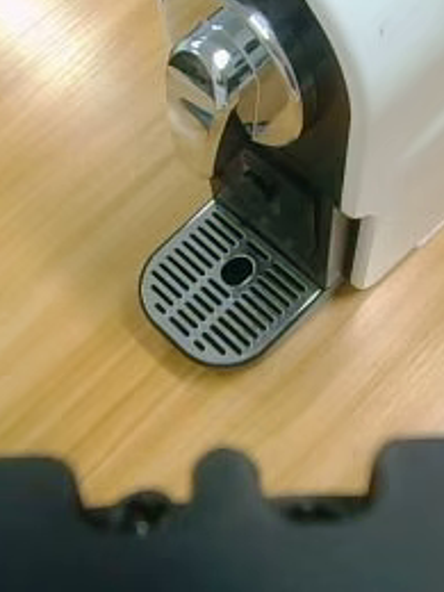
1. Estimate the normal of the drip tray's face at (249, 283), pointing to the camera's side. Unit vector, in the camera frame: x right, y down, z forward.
x=-0.10, y=-0.37, z=-0.92
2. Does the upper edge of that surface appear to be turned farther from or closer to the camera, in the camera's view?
farther
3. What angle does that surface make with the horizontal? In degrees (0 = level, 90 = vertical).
1°
